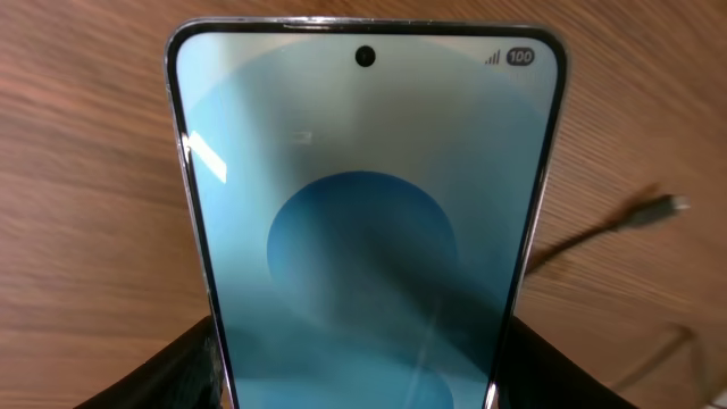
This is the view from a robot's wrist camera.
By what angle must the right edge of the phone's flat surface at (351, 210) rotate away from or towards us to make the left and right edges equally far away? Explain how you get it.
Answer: Normal (right, down, forward): x=0.00, y=0.39, z=-0.92
Result: turn it away from us by 2°
